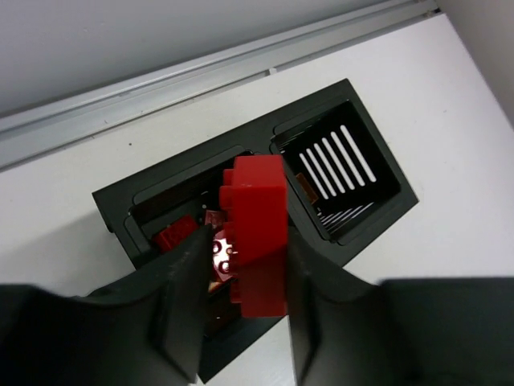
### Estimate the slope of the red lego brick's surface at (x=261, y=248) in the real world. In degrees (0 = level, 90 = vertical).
44°

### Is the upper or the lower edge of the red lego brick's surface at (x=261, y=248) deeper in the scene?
lower

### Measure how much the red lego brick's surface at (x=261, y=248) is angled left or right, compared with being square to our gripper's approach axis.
0°

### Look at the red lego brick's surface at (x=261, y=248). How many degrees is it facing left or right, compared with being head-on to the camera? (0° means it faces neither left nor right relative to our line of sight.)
0°

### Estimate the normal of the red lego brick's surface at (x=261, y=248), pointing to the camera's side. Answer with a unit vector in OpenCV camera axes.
(-0.01, 0.40, -0.92)

